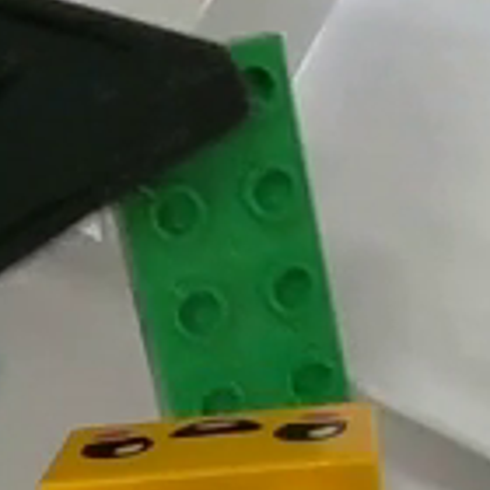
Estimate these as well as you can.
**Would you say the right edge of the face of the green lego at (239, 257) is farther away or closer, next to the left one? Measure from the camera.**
farther away

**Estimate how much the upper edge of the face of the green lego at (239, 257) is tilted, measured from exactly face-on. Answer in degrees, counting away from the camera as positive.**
-2

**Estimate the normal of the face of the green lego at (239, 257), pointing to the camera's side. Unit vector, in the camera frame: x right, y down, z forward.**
(0.18, 0.02, -0.98)

